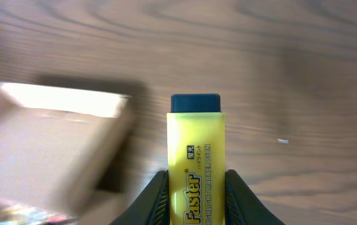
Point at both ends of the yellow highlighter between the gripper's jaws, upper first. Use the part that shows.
(x=196, y=93) and (x=196, y=224)

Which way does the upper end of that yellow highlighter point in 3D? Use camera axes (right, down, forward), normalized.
[0.00, -1.00, 0.03]

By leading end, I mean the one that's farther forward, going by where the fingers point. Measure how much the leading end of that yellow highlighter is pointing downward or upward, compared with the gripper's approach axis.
64° up

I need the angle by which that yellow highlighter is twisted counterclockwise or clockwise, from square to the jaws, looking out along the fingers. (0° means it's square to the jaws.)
0°

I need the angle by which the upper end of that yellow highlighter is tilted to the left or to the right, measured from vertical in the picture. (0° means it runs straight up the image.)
0°

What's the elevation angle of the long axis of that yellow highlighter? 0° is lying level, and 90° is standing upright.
5°

